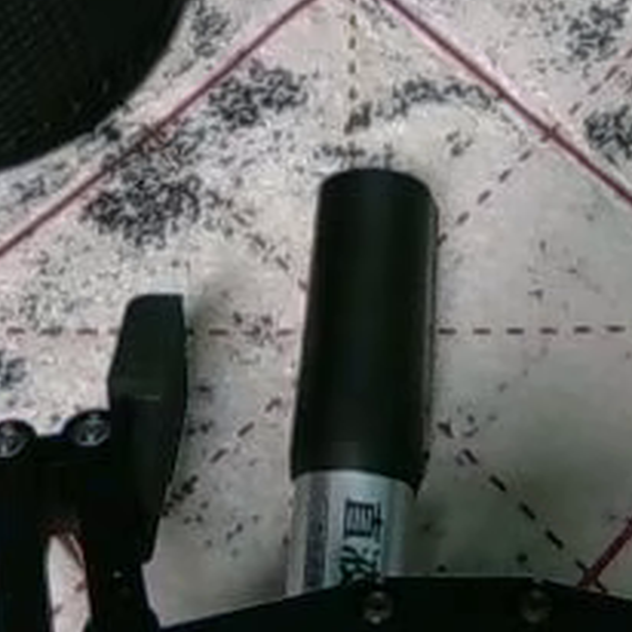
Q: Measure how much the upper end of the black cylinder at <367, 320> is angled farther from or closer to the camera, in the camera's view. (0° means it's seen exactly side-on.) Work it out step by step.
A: Ends: upper <374, 169>; lower <360, 482>
Axis, lower to upper (right, down, forward): x=0.06, y=-0.94, z=0.32
Result: farther from the camera by 19°
